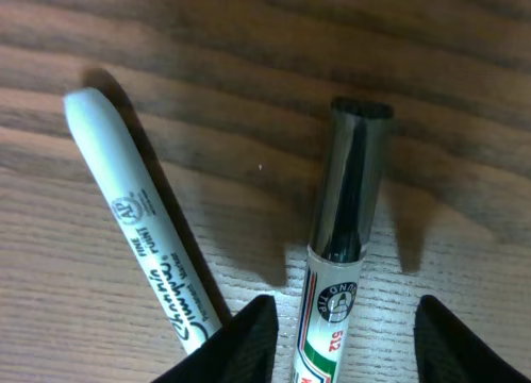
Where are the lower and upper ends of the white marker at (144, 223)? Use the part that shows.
(205, 343) and (78, 90)
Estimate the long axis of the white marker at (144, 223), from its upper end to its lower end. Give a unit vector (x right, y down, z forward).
x=0.32, y=0.91, z=0.27
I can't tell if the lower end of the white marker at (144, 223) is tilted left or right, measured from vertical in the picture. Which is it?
right
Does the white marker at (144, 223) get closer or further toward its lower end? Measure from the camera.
further
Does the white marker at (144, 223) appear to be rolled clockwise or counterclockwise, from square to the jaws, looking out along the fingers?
counterclockwise
